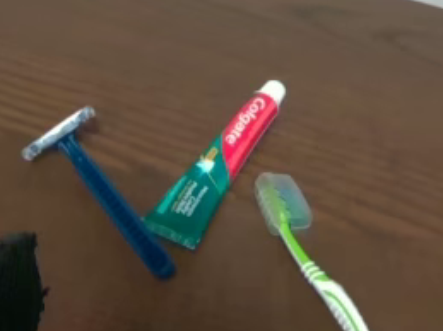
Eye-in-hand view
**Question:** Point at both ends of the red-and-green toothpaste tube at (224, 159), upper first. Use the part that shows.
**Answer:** (281, 83) and (164, 240)

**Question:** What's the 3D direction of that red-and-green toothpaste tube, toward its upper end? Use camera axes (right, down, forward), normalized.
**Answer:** (0.48, -0.65, 0.58)

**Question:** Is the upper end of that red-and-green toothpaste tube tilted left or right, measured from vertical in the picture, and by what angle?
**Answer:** 37° right.

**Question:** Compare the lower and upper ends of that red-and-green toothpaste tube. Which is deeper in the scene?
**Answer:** Upper.

